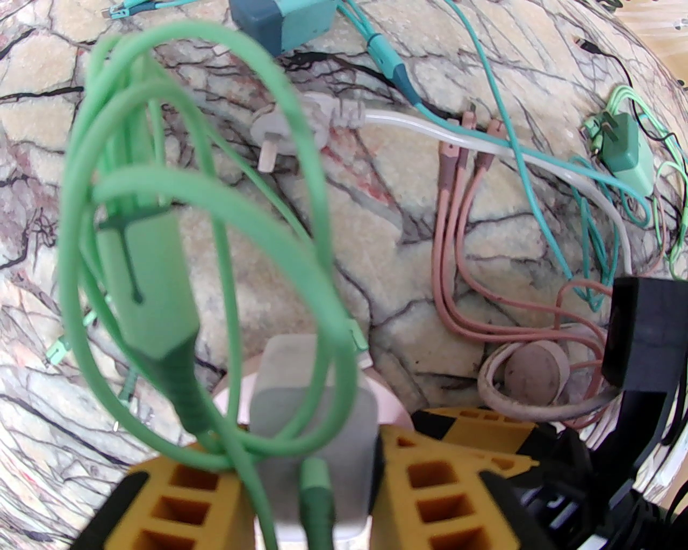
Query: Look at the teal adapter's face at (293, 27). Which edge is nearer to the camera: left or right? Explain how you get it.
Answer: Normal (right, down, forward): (0.55, 0.82, 0.16)
Result: the left edge
